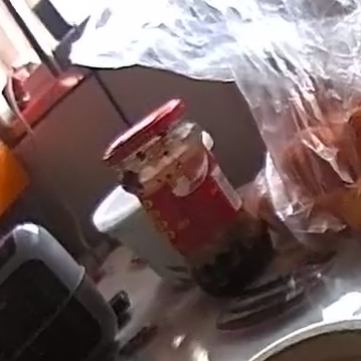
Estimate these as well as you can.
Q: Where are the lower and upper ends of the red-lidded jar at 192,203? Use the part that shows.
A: 248,285 and 139,121
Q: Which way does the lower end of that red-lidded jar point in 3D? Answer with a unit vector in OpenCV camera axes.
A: x=0.56, y=0.81, z=0.20
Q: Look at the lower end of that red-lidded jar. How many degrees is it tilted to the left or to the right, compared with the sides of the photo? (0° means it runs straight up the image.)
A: 34° to the right.
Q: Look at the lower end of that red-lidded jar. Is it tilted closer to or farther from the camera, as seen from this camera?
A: Farther from the camera.
